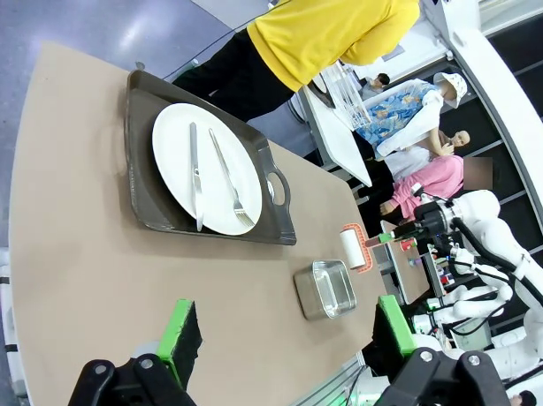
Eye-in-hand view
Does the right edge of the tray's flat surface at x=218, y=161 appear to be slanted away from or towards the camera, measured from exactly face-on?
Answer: Away
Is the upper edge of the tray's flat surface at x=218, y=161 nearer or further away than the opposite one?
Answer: Further away
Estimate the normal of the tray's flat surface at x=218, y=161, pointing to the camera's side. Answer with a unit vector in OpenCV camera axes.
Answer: [0.74, -0.39, -0.54]
